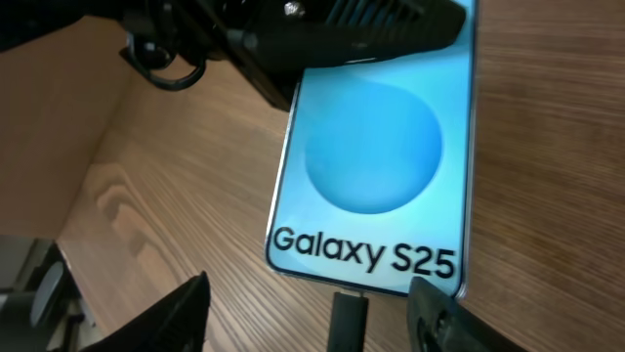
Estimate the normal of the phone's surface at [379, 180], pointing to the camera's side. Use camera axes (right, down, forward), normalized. (-0.35, -0.30, -0.89)
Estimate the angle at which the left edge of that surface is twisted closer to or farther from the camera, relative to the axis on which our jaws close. 21 deg farther
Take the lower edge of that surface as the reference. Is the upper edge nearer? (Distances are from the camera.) no
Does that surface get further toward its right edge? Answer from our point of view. no
